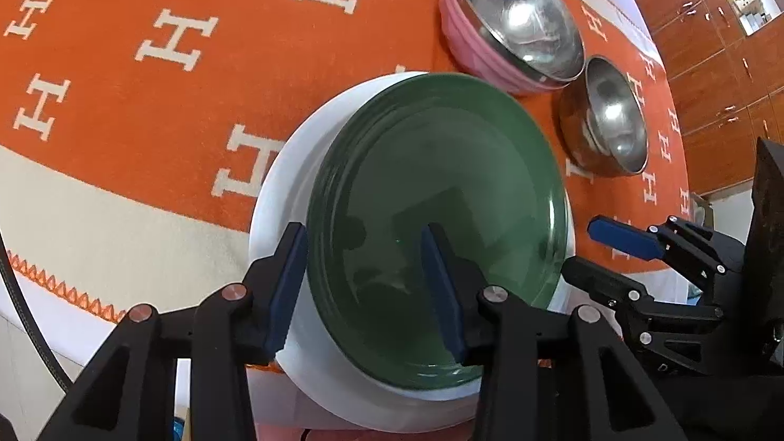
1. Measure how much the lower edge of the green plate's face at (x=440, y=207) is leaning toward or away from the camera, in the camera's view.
Toward the camera by 7°
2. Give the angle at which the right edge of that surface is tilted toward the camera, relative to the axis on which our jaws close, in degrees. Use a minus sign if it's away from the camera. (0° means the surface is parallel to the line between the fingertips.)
-22
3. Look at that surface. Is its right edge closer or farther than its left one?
Farther
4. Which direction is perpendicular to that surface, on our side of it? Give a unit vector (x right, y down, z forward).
x=0.47, y=-0.06, z=-0.88
